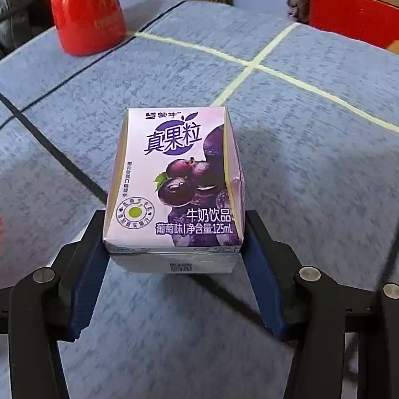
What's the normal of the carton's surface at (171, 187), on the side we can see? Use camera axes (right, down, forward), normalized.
x=0.02, y=-0.48, z=-0.88
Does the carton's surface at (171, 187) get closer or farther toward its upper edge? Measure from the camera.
farther
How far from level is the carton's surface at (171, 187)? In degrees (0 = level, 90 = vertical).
6°
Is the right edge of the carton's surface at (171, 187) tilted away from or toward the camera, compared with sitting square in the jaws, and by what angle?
toward the camera by 3°
